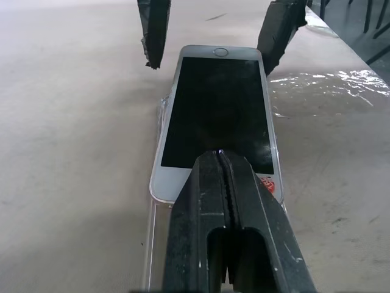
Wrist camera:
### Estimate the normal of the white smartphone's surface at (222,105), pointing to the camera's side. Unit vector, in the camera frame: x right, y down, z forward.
(0.05, -0.57, -0.82)

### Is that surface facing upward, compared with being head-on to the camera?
Yes

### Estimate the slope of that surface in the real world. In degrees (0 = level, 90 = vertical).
5°

